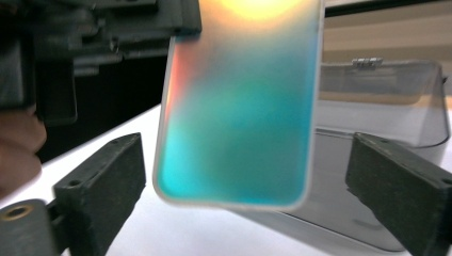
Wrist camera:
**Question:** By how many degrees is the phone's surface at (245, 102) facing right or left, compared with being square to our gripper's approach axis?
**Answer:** Left by 2°

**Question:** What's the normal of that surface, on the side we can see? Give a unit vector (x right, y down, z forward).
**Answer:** [-0.03, -0.04, -1.00]

